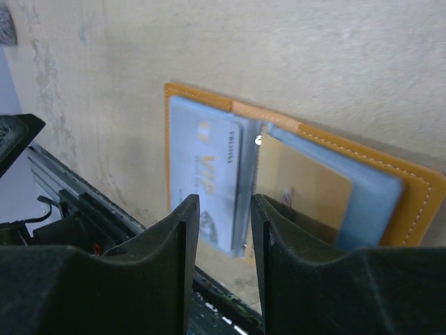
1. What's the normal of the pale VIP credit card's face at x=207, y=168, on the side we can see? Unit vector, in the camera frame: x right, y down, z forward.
[-0.67, 0.28, -0.69]
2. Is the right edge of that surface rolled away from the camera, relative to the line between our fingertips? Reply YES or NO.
NO
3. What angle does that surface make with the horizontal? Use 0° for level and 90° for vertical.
2°
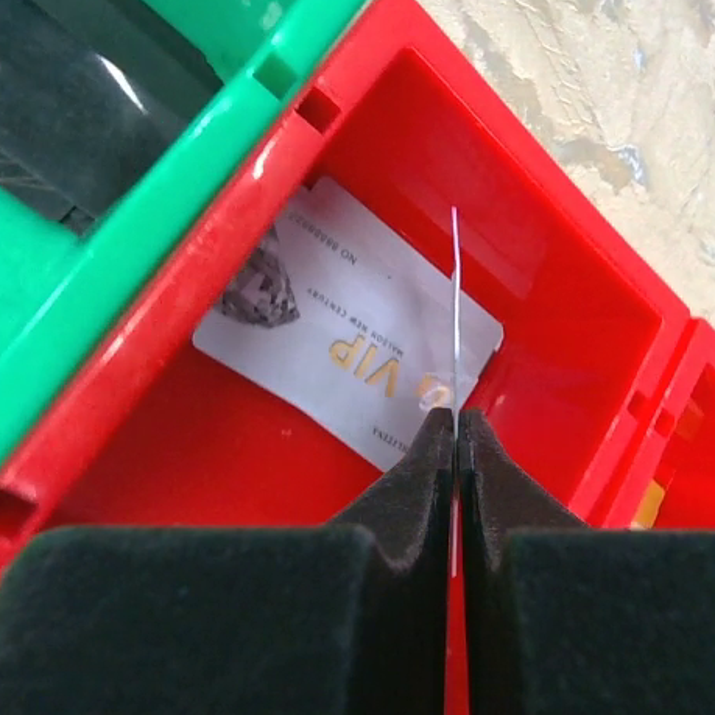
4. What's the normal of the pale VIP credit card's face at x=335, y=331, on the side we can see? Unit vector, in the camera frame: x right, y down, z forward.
[0.37, 0.06, -0.93]
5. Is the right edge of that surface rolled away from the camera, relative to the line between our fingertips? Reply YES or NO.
YES
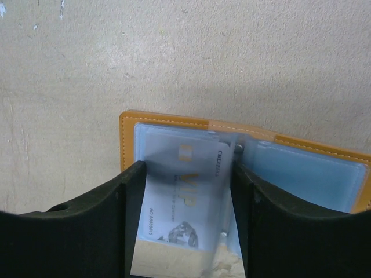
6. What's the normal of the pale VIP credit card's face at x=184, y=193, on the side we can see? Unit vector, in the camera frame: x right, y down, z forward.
[-0.15, 0.33, -0.93]
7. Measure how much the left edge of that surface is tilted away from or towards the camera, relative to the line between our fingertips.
8° away
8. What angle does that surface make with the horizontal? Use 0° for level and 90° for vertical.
2°
